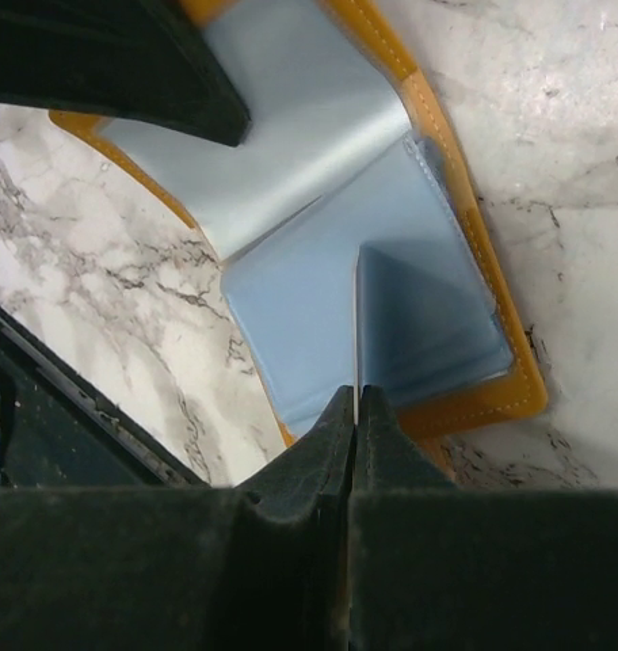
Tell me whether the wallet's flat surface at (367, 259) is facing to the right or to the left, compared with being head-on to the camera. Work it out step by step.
Normal (right, down, forward): x=-0.61, y=0.17, z=-0.78
Result: to the left

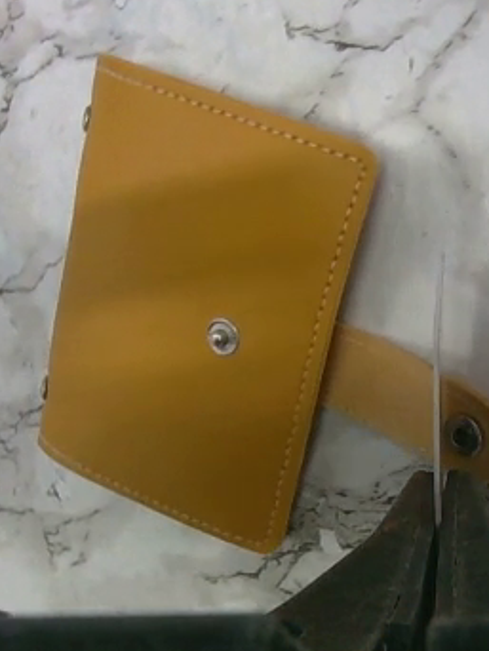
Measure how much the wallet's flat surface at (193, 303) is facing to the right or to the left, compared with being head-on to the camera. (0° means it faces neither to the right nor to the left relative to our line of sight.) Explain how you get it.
Normal (right, down, forward): x=-0.57, y=0.13, z=-0.81
Result: to the left by 38 deg

